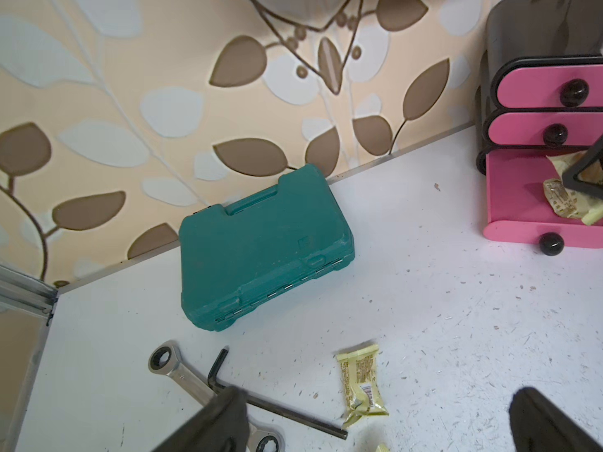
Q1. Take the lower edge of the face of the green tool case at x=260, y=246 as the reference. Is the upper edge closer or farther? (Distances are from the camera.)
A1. farther

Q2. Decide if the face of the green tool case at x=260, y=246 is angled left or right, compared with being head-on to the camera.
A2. left

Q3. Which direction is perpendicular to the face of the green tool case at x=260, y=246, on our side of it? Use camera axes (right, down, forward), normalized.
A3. [-0.33, -0.60, -0.73]

